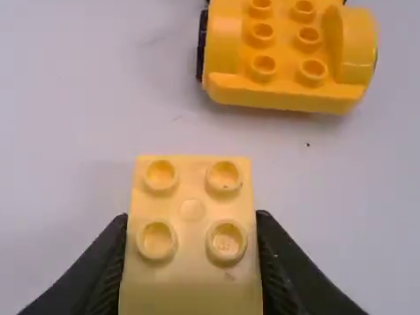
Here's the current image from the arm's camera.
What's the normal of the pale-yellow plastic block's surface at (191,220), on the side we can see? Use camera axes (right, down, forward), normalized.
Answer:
[0.04, -0.42, -0.91]
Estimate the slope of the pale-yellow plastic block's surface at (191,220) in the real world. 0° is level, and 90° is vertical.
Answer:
3°
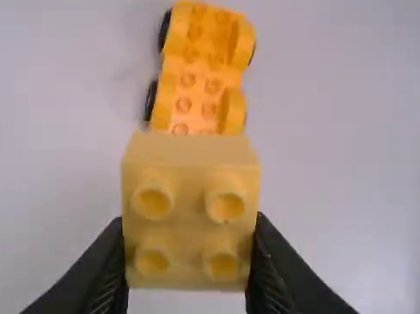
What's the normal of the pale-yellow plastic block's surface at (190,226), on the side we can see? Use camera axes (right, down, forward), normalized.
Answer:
[0.09, 0.36, -0.93]
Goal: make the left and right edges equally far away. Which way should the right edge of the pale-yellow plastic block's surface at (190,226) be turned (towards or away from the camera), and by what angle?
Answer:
turn it towards the camera by 2°
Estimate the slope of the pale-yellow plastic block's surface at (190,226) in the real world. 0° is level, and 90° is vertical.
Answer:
26°
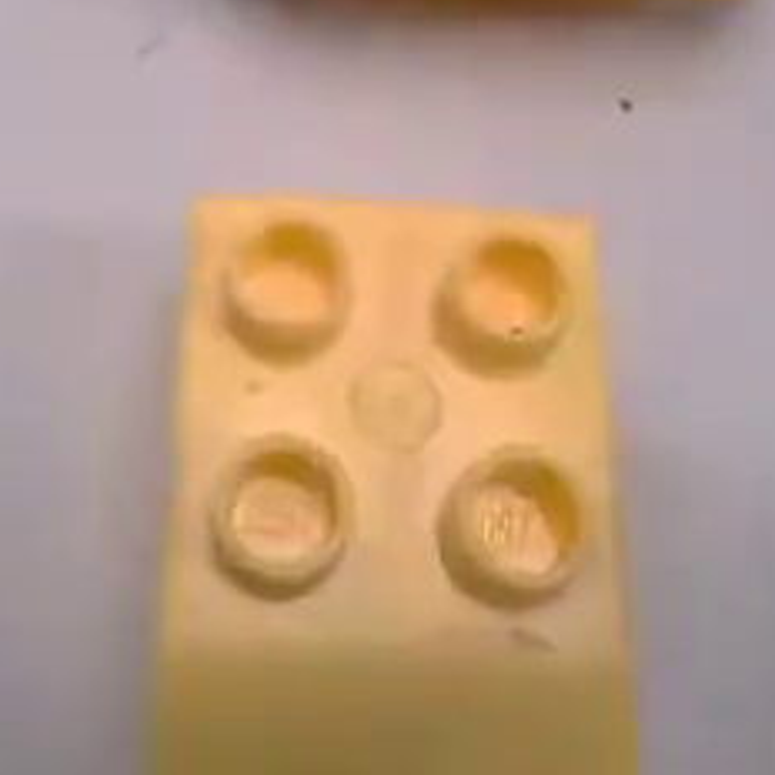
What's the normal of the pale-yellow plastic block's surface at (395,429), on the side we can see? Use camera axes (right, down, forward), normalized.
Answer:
[0.13, -0.20, -0.97]
